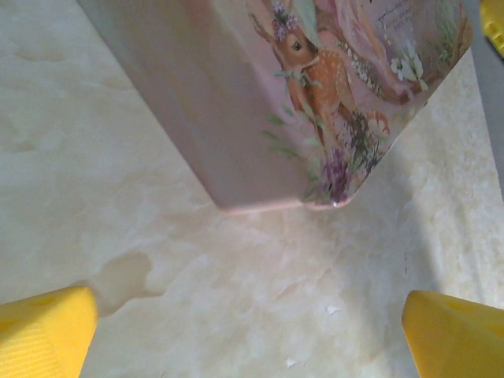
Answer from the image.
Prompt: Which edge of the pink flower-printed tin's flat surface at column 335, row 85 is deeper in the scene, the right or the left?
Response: Right

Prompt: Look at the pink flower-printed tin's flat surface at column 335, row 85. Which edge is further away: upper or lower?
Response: Upper

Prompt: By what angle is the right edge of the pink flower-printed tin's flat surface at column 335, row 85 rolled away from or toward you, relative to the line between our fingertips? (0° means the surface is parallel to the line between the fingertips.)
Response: Away by 34 deg

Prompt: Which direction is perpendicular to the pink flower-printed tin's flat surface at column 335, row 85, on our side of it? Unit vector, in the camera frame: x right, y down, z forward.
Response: x=0.57, y=-0.14, z=-0.81

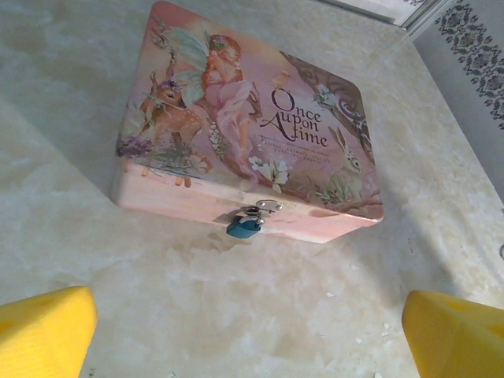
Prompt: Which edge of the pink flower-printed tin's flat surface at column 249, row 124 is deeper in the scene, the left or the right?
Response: Right

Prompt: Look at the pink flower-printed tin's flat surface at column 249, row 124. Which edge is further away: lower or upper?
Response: Upper

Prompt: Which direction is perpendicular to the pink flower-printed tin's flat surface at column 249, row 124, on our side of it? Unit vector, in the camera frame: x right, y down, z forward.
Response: x=0.45, y=-0.40, z=-0.80

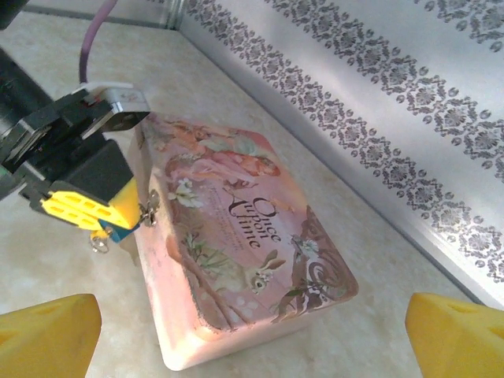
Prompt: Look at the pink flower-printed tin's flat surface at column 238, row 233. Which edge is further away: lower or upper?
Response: Upper

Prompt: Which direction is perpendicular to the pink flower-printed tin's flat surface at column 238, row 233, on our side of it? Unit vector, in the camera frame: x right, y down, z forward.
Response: x=0.46, y=-0.65, z=-0.61

